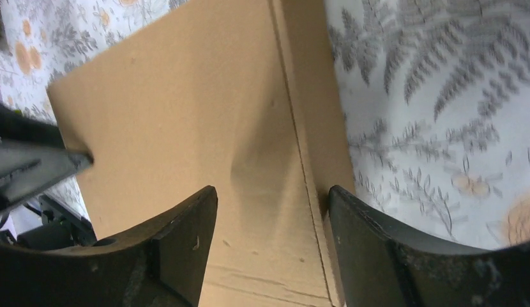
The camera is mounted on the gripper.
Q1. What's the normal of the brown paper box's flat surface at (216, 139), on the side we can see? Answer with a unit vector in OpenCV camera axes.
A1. [-0.53, 0.24, -0.81]

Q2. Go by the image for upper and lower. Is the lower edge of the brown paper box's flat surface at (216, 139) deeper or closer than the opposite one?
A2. Deeper.

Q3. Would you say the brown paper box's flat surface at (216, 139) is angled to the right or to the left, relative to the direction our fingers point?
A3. Left.

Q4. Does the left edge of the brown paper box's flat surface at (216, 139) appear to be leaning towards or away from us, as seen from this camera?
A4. Away.

